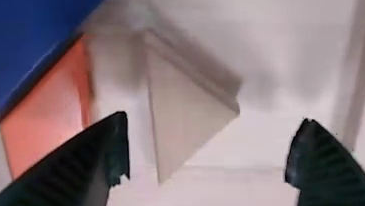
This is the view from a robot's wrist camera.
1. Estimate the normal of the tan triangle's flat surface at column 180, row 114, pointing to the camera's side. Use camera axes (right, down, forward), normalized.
[0.06, 0.49, -0.87]
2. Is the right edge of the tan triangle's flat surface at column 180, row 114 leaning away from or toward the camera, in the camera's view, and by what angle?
4° away
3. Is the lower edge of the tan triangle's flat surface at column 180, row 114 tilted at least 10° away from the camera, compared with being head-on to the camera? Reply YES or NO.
YES
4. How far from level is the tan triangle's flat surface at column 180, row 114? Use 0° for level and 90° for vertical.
3°
